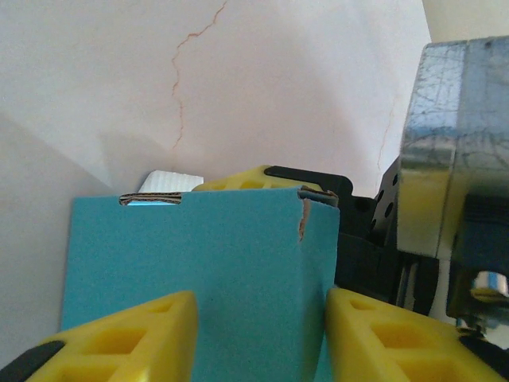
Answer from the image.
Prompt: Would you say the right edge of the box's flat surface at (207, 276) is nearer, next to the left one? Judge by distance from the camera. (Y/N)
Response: Y

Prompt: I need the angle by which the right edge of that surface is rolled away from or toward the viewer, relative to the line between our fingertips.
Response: 32 deg toward the viewer

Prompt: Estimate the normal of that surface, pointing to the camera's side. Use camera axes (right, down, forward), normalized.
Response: (-0.54, -0.12, -0.83)

